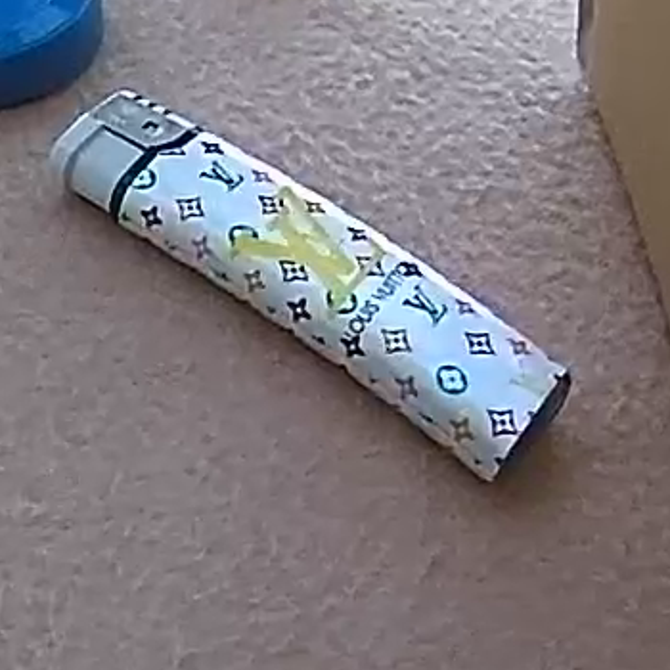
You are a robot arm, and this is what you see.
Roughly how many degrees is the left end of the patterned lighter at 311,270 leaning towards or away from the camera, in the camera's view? Away by 21°.
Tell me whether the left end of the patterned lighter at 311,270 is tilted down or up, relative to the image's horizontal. Up.
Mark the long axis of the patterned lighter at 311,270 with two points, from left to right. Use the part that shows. 67,118 and 535,450
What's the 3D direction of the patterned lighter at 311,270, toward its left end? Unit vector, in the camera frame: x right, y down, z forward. (-0.79, -0.54, 0.30)
